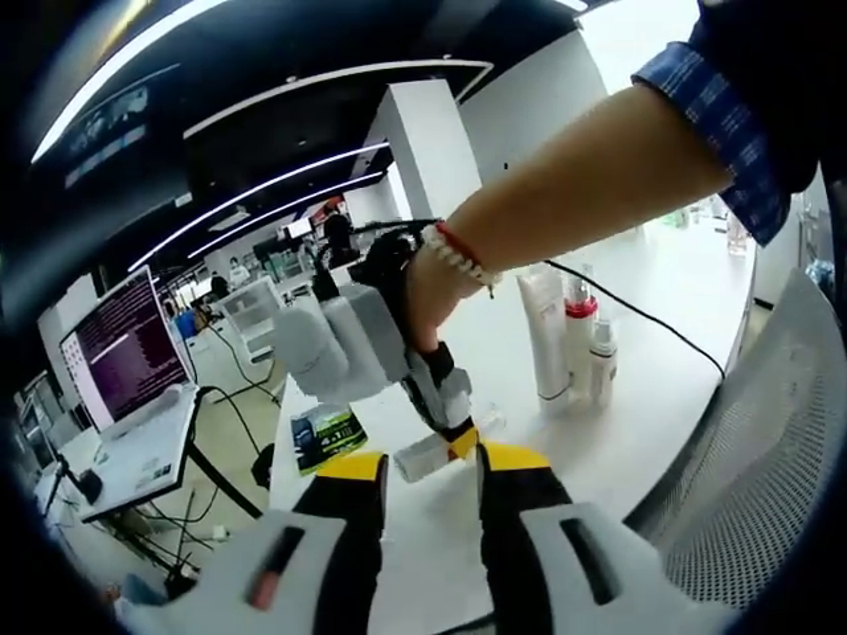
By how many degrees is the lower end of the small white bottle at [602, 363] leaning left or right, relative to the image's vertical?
4° left
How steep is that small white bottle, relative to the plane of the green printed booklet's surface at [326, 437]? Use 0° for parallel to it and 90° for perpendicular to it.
88°
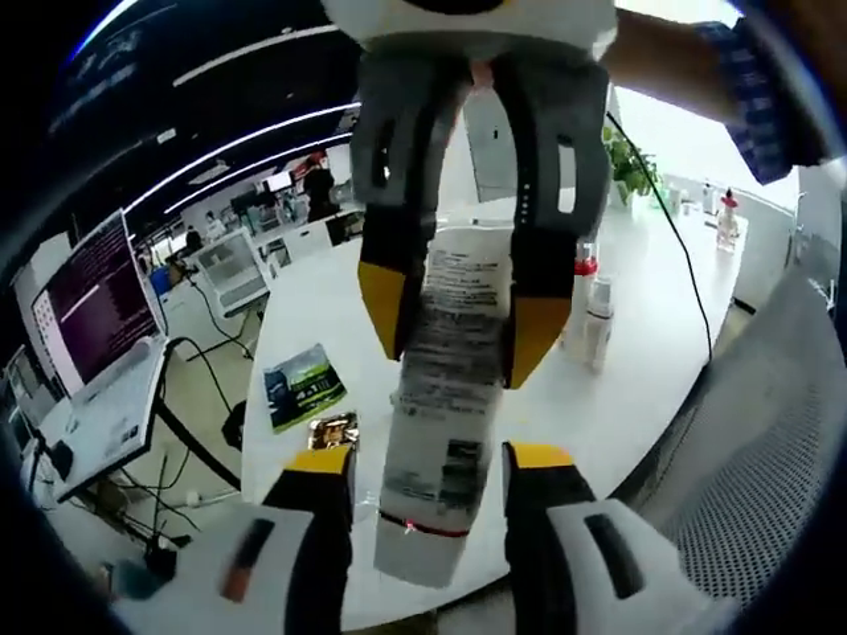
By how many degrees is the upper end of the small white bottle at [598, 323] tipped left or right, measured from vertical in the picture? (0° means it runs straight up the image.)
6° right
